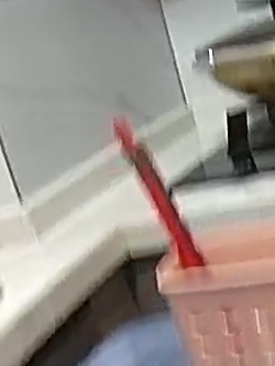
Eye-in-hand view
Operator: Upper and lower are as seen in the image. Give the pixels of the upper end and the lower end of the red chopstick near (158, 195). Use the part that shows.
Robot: (120, 119) and (197, 271)
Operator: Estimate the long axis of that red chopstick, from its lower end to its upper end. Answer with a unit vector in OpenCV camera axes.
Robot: [-0.45, -0.86, 0.23]
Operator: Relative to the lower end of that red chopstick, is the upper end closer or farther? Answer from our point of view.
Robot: Farther.
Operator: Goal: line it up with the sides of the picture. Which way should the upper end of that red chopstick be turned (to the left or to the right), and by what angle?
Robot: Turn it right by 27°.
